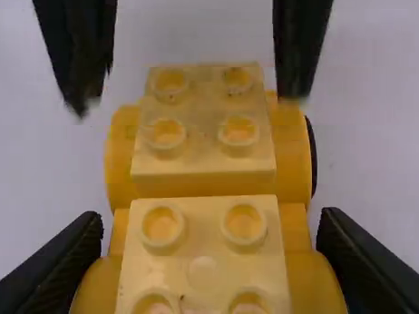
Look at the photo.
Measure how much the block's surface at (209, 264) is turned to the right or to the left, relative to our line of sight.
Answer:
to the left by 3°
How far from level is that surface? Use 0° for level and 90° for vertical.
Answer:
3°
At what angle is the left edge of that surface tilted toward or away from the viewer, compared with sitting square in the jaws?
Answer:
away from the viewer by 1°
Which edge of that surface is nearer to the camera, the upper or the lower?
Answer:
the lower edge
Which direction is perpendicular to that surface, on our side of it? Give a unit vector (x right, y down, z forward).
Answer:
[-0.05, -0.55, -0.83]
